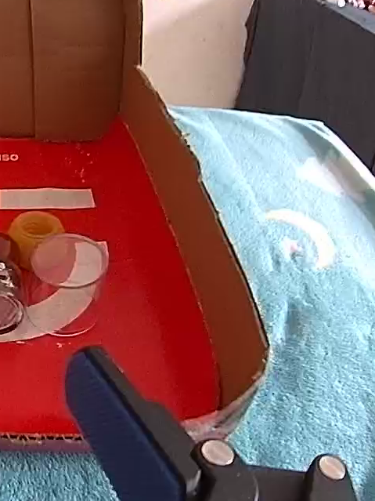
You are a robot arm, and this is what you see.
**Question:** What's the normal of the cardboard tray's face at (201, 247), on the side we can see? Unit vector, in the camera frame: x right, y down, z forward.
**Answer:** [-0.94, 0.02, -0.35]

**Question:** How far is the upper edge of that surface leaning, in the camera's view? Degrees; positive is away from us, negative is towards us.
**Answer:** -3

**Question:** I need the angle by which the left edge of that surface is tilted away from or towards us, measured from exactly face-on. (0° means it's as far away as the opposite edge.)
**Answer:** away by 68°

